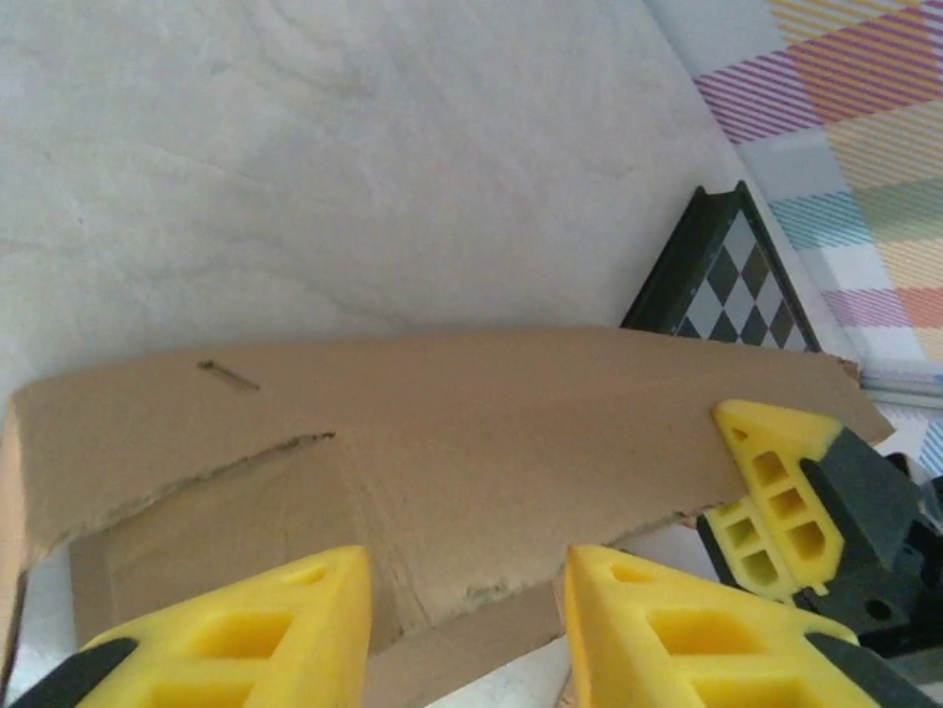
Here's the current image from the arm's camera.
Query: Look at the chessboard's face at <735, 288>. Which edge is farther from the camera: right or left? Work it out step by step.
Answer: Normal (right, down, forward): x=0.60, y=0.09, z=-0.79
Result: The right edge
